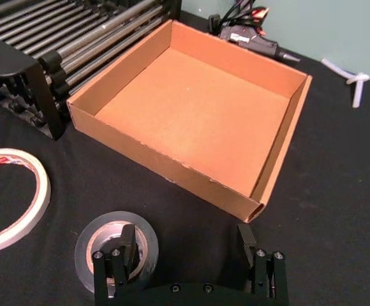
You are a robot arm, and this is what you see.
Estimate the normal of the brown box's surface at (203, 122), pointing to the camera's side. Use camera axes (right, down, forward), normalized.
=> x=0.14, y=-0.58, z=-0.80
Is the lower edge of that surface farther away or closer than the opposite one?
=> Closer.
